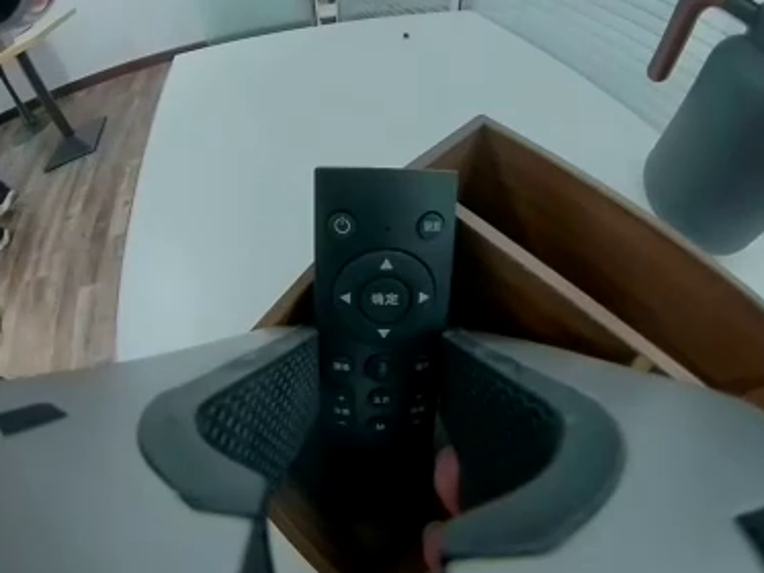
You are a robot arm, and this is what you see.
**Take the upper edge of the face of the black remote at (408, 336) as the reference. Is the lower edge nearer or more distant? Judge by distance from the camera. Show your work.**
Normal (right, down, forward): (-0.03, 0.35, -0.94)
Result: more distant

